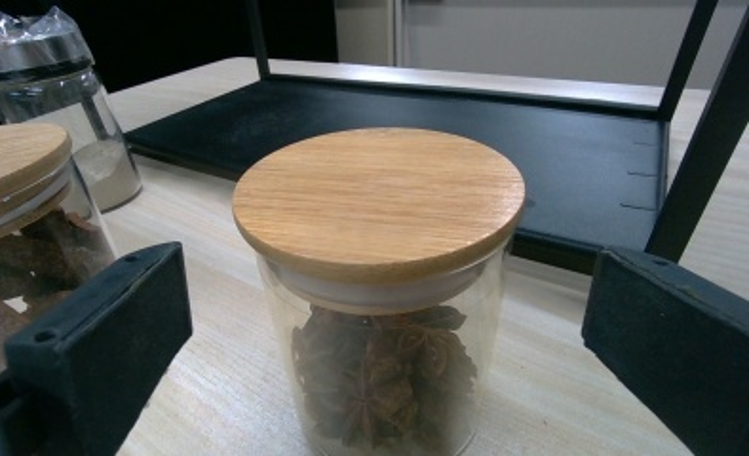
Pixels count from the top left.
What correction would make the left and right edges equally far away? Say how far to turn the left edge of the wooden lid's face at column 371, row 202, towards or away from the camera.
Turn it 4° towards the camera.
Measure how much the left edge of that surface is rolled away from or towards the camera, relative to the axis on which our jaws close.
5° away.
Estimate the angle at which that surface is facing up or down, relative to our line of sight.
59° up.
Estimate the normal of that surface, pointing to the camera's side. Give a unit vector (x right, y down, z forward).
[-0.03, -0.82, -0.57]
